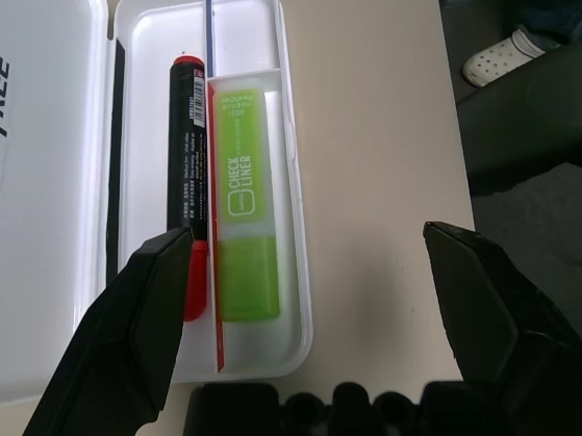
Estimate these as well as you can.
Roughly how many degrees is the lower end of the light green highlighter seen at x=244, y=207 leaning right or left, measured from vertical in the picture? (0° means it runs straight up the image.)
2 degrees right
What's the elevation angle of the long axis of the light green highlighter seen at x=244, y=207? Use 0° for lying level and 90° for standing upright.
1 degree
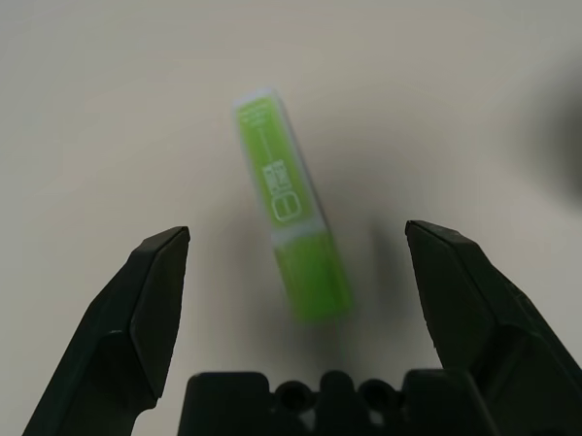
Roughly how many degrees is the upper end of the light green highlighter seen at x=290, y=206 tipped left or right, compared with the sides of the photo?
19 degrees left
